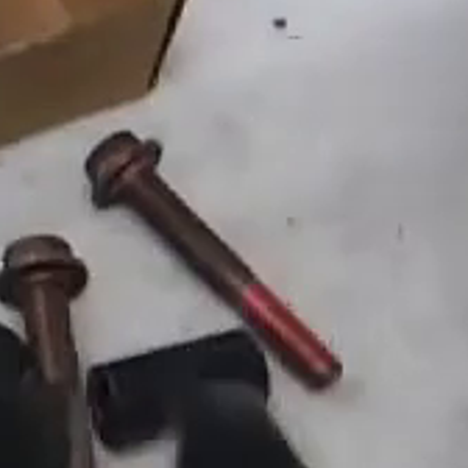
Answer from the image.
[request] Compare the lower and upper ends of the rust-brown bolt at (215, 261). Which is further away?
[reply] the upper end
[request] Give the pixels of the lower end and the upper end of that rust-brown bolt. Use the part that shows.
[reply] (334, 381) and (100, 145)
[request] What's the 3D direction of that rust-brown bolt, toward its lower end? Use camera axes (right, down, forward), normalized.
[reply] [0.68, 0.67, -0.29]
